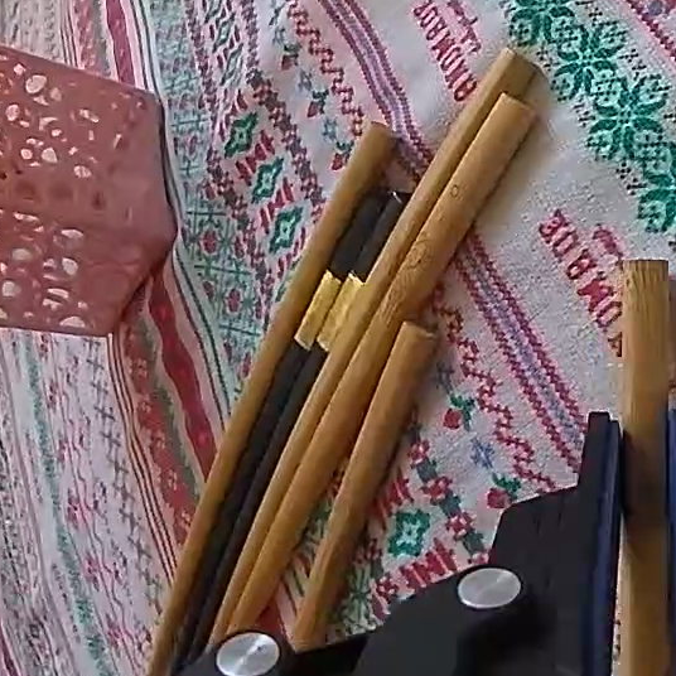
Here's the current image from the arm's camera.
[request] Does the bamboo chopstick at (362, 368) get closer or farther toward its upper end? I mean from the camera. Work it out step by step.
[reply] Ends: upper (516, 98); lower (230, 645)
Axis, lower to upper (right, down, forward): (0.42, -0.80, -0.44)
Result: Closer
